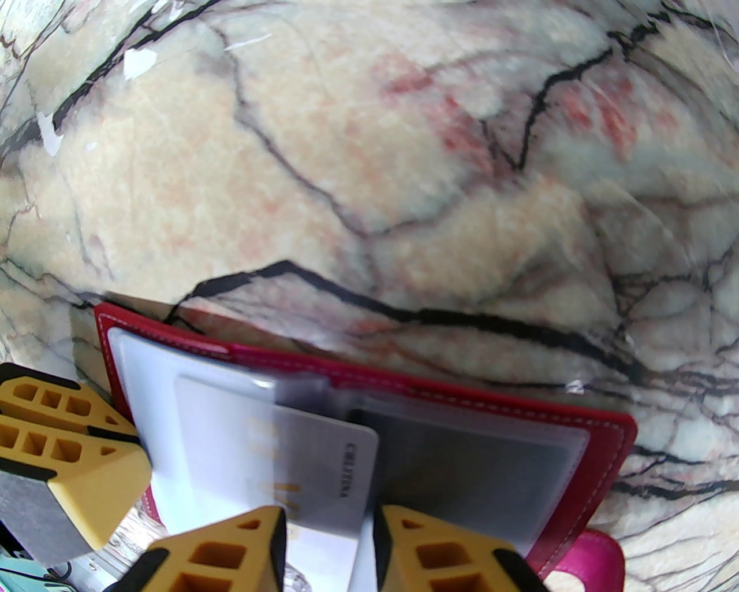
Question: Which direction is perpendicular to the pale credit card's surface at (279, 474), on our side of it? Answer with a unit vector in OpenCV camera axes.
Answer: (-0.22, 0.25, -0.94)

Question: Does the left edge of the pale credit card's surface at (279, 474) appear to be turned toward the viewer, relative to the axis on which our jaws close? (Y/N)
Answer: N

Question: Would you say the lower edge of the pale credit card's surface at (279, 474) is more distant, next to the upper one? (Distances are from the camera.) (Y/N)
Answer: Y

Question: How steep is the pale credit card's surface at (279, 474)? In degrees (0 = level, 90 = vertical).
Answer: 2°

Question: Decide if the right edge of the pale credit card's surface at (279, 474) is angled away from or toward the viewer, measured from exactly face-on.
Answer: toward

